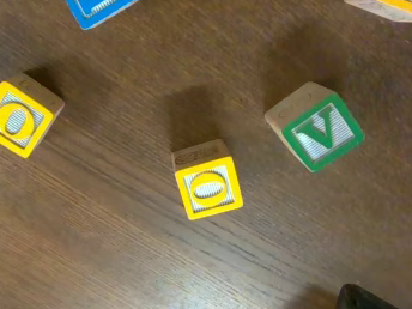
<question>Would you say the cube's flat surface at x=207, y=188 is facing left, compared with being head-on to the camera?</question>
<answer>No.</answer>
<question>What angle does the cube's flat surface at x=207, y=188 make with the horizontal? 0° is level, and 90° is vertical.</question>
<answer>1 degree.</answer>
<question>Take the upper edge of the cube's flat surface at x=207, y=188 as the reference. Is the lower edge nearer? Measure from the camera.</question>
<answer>No.</answer>
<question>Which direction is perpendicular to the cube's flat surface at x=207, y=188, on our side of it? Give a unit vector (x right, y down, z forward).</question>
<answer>x=0.14, y=0.32, z=-0.94</answer>
